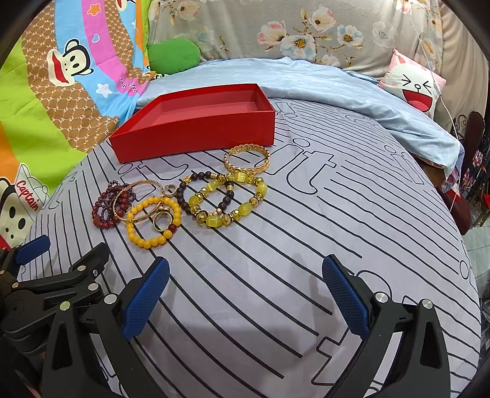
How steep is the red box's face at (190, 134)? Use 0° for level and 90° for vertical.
88°
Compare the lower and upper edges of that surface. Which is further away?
the lower edge
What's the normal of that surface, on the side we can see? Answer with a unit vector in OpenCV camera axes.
(0.03, 0.73, -0.68)
